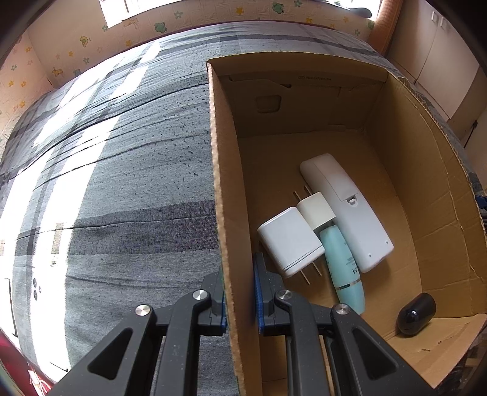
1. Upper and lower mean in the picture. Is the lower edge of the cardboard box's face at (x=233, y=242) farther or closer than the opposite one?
Closer.
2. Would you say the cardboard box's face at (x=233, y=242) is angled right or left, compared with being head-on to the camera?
Right.
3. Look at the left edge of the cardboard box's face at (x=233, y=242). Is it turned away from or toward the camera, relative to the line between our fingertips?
Toward the camera.
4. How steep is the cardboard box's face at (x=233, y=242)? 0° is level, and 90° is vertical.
76 degrees.
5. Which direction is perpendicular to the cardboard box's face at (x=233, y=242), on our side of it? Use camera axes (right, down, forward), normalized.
[0.95, -0.22, -0.21]
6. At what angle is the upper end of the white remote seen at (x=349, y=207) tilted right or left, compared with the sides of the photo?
32 degrees left.
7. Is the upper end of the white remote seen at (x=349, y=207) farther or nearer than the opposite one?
Farther.
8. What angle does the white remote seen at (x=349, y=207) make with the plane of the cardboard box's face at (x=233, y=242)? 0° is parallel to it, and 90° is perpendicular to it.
16 degrees.
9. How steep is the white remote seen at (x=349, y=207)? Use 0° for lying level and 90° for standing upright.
3 degrees.
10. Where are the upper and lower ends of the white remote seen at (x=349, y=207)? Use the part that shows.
(x=312, y=154) and (x=379, y=264)
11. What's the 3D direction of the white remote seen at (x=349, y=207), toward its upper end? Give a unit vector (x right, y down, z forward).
[-0.37, -0.80, 0.48]
